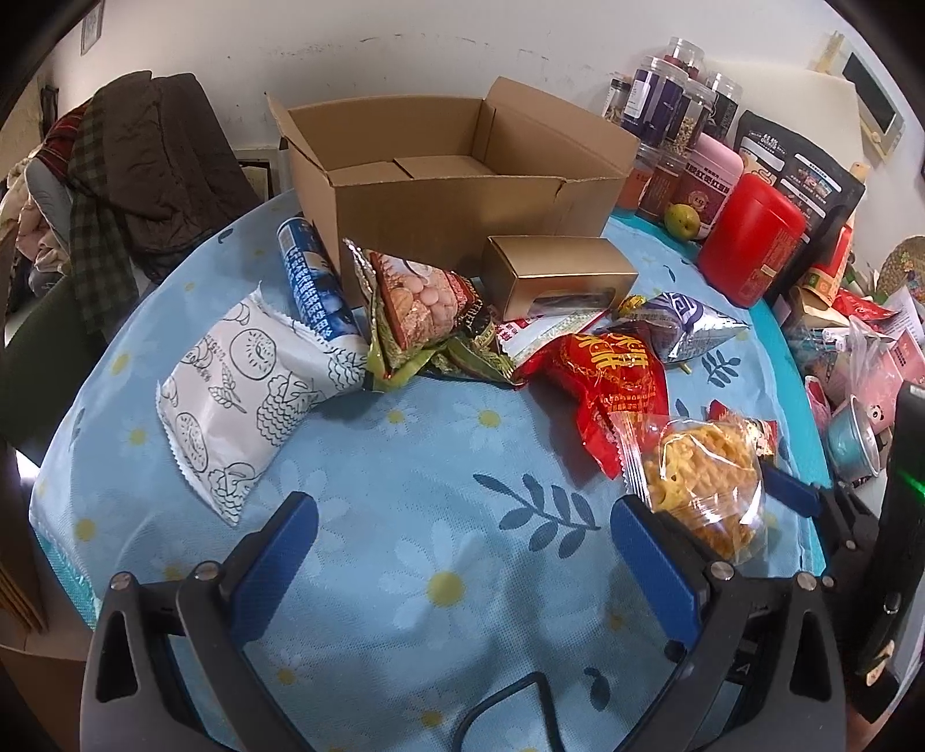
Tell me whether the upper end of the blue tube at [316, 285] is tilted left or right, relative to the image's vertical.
left

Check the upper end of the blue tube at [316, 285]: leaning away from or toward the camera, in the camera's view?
away from the camera

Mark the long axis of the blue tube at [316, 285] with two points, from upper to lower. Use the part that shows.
[288, 219] and [346, 351]

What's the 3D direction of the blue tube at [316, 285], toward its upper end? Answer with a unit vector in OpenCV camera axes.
x=-0.52, y=-0.74, z=0.43

